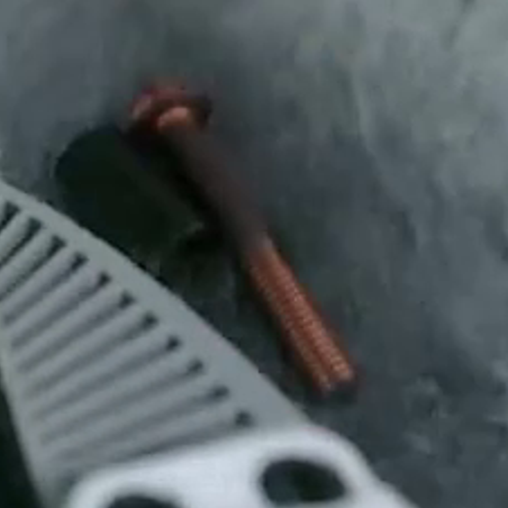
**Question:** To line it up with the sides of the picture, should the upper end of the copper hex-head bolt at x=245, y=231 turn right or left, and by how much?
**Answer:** turn it right by 31 degrees

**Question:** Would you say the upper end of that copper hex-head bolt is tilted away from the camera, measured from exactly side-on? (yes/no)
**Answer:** yes

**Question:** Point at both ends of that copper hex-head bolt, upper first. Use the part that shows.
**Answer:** x=156, y=85 and x=343, y=394

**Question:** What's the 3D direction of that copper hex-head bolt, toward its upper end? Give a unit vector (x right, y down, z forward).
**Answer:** x=-0.48, y=-0.83, z=0.28

